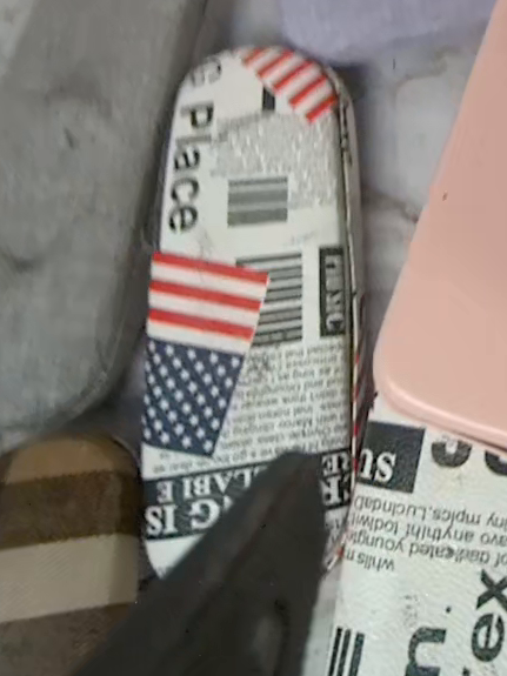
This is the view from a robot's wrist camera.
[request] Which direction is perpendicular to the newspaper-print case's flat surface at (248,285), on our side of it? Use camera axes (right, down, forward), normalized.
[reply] (-0.22, -0.09, -0.97)
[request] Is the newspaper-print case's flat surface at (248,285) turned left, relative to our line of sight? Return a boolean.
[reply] True
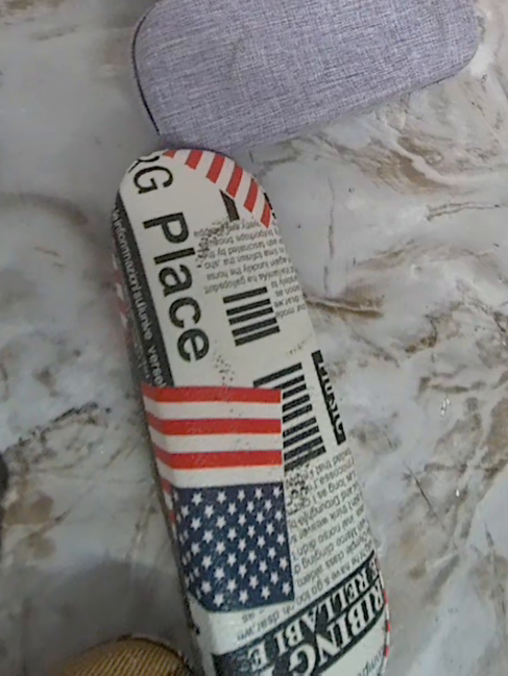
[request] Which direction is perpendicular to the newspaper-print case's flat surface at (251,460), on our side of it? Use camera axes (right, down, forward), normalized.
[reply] (0.52, -0.18, -0.83)
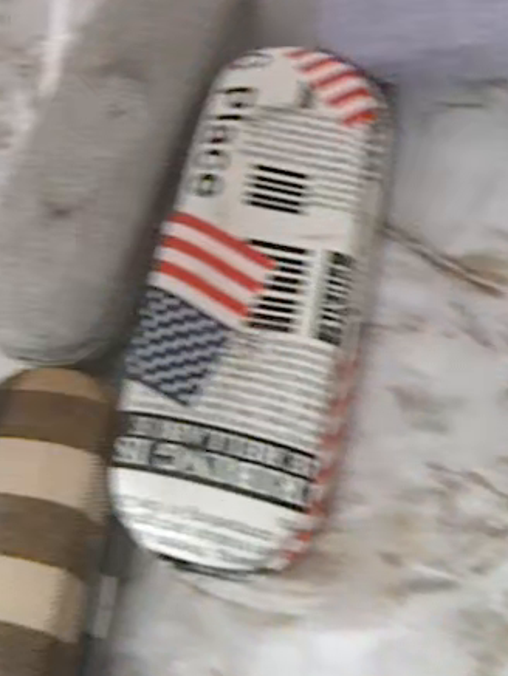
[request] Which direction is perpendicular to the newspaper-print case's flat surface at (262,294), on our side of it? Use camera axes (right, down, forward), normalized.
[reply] (-0.08, -0.36, -0.93)
